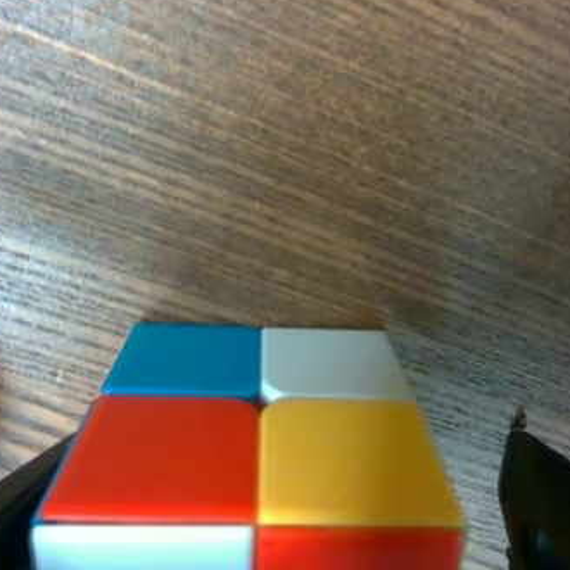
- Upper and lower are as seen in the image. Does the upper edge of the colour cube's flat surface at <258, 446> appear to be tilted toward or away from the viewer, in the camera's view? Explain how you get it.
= Normal (right, down, forward): [0.03, -0.91, -0.41]
Result: away
